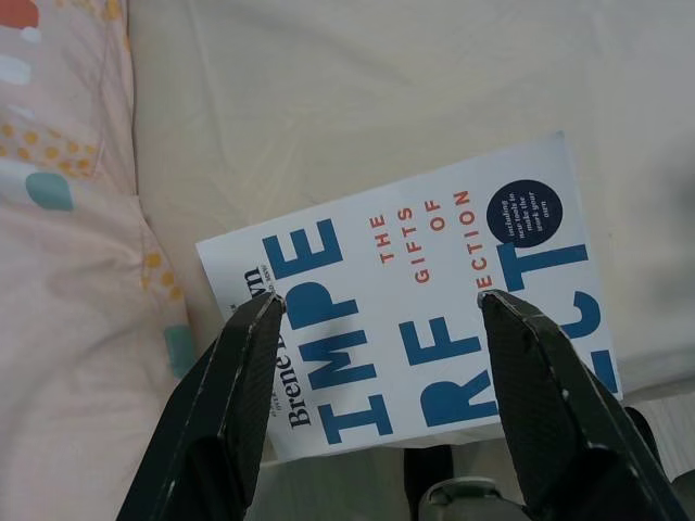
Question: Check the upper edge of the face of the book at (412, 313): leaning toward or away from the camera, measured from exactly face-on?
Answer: toward the camera

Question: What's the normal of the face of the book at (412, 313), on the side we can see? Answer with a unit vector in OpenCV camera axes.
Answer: [-0.12, 0.13, -0.98]

